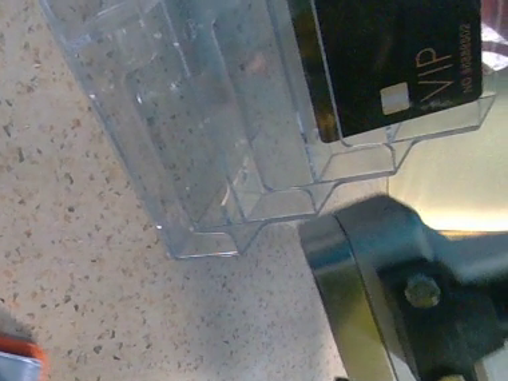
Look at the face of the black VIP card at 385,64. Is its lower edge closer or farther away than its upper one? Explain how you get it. Normal (right, down, forward): (0.06, 0.52, -0.85)
Result: Farther away
